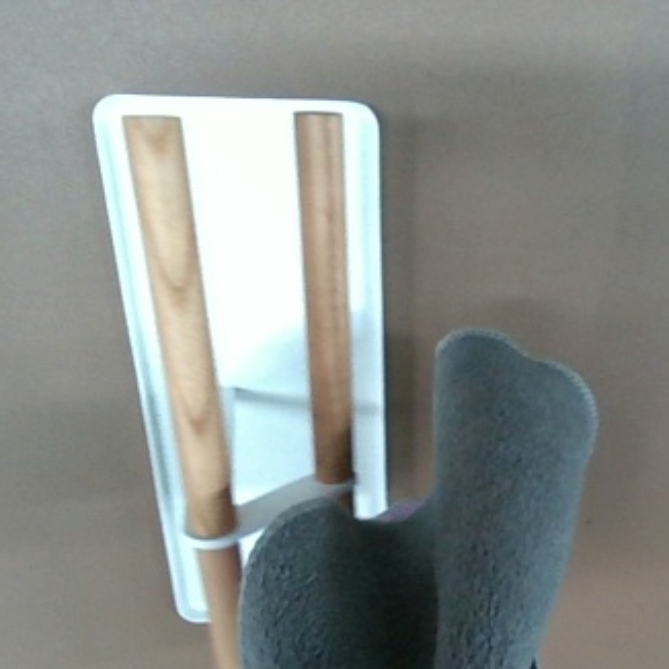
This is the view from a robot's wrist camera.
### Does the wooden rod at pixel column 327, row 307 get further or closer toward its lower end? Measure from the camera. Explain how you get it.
Ends: lower column 336, row 483; upper column 317, row 113
Axis, upper to lower (right, down, forward): (0.03, 0.95, 0.31)
Result: Further.

